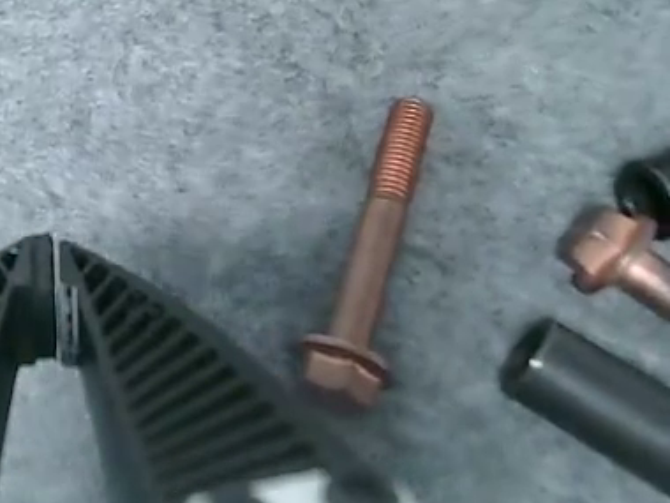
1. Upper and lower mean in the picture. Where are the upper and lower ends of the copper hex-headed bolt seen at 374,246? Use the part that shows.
414,98 and 334,397
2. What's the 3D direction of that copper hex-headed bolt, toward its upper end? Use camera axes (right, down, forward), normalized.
[0.26, -0.84, 0.47]
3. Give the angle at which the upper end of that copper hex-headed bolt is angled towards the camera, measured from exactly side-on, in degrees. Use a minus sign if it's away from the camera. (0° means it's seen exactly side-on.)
-30
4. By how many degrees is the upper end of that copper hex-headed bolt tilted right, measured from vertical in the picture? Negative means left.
15
